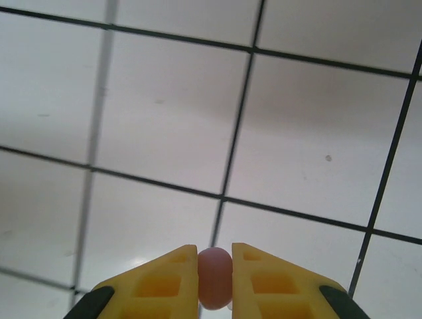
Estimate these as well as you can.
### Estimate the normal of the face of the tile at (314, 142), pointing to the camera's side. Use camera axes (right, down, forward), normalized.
x=-0.12, y=0.11, z=-0.99

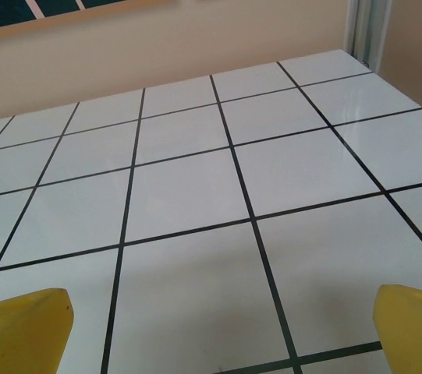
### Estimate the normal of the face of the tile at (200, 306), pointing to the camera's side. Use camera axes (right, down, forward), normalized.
x=-0.17, y=-0.75, z=-0.64

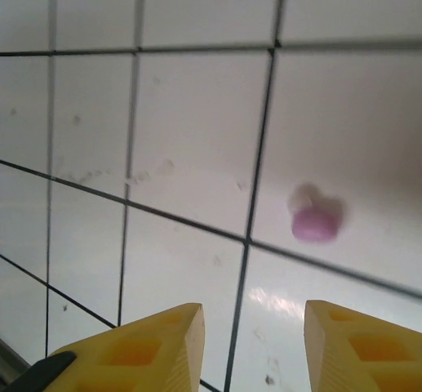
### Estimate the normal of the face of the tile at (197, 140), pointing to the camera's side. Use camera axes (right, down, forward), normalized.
x=-0.60, y=0.09, z=-0.79

